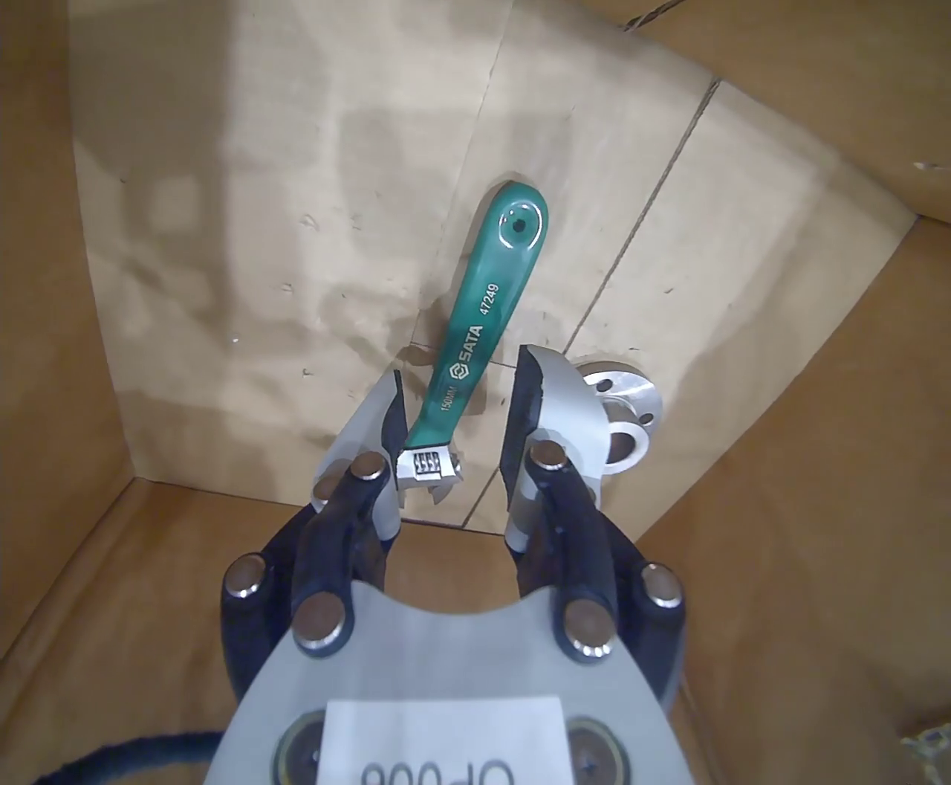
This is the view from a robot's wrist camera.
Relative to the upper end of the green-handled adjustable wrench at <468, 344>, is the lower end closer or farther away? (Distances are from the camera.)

farther away

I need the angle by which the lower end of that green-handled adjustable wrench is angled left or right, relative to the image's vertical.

22 degrees left

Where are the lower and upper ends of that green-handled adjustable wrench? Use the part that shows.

<410, 493> and <531, 186>

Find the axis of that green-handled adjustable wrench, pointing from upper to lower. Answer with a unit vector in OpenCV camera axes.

x=-0.34, y=0.76, z=0.55

